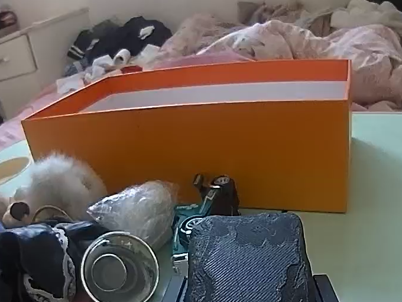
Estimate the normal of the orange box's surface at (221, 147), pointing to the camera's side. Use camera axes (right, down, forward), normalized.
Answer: (-0.33, 0.44, -0.84)
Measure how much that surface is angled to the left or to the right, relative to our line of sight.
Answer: To the left by 18°.
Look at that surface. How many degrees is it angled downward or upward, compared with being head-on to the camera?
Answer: Downward by 26°.
